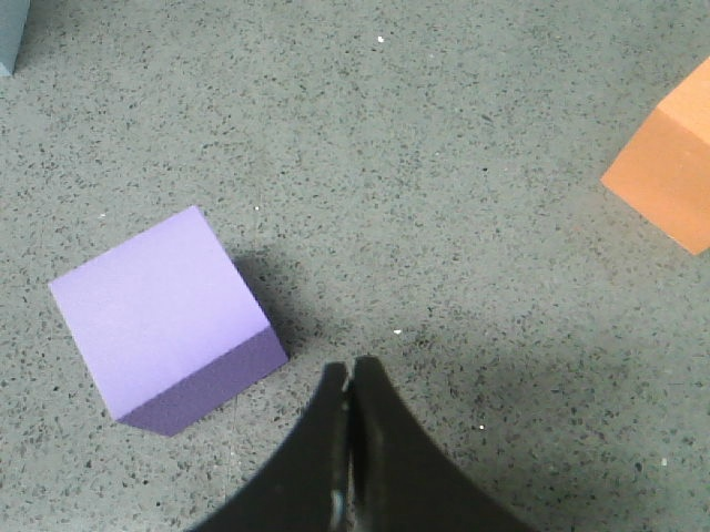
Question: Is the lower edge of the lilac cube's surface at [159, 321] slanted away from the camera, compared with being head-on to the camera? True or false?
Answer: False

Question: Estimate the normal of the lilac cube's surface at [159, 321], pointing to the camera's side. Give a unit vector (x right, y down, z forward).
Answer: [0.01, -0.36, -0.93]

